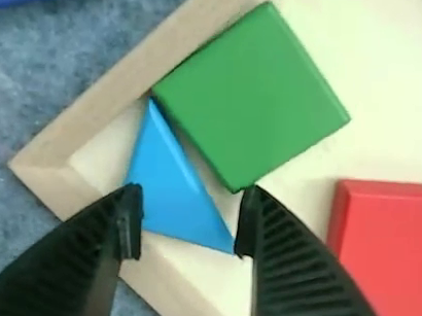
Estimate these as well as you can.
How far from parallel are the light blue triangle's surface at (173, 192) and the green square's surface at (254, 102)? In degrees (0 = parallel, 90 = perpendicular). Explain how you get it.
Normal (right, down, forward): [-0.08, 0.30, -0.95]
Other normal: [0.02, 0.35, -0.94]
Result: 6°.

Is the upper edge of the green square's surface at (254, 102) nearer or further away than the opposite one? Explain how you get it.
Normal (right, down, forward): [0.02, 0.35, -0.94]
Result: Nearer.

